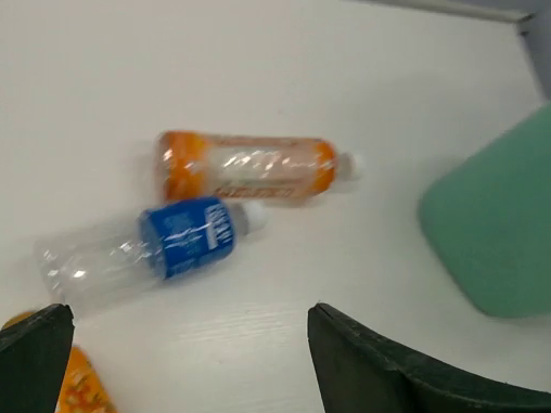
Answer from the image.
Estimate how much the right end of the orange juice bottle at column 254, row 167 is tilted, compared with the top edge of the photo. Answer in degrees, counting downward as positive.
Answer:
0
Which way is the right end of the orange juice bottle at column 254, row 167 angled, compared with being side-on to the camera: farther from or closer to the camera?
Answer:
farther
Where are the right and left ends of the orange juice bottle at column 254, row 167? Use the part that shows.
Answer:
column 357, row 167 and column 156, row 167
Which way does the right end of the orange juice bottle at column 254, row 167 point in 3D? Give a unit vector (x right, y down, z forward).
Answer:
(0.89, -0.01, 0.45)
